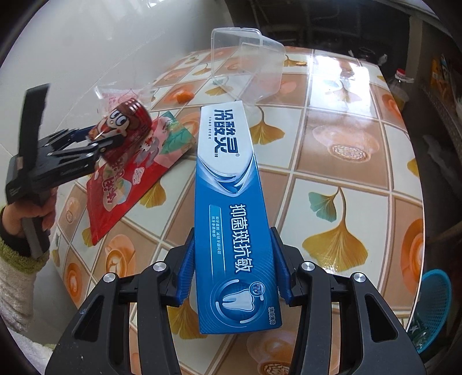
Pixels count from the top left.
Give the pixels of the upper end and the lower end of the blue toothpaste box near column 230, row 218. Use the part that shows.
column 222, row 102 and column 241, row 332

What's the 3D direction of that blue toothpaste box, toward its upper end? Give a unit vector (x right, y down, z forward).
[-0.07, -0.84, 0.54]

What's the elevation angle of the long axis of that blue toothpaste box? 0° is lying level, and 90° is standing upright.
1°

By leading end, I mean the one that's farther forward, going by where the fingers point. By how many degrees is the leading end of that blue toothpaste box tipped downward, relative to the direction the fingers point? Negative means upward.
-43

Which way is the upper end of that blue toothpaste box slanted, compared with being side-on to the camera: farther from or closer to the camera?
farther

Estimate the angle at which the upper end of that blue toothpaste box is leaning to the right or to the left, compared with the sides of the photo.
left by 5°

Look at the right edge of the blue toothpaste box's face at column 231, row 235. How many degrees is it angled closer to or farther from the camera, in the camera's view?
closer by 6°

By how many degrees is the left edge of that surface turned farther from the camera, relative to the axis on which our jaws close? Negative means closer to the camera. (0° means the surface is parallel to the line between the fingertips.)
4

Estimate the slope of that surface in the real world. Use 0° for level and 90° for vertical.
12°

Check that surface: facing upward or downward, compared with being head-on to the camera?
up

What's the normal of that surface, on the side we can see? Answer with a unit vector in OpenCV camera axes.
[-0.09, -0.53, -0.84]

